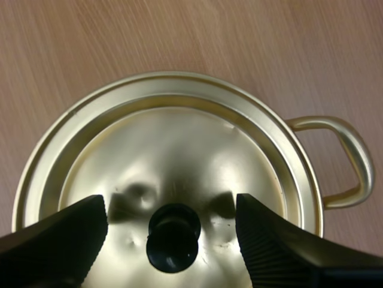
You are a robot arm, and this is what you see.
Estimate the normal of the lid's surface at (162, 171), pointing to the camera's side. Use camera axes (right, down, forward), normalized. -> (-0.03, -0.03, -1.00)
